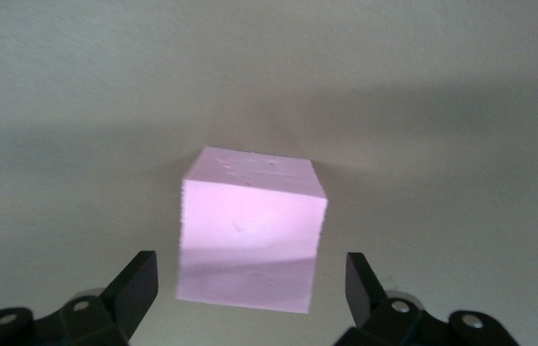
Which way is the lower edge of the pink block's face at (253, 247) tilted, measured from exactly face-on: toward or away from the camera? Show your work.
Normal (right, down, forward): [-0.01, 0.30, -0.95]
Result: away
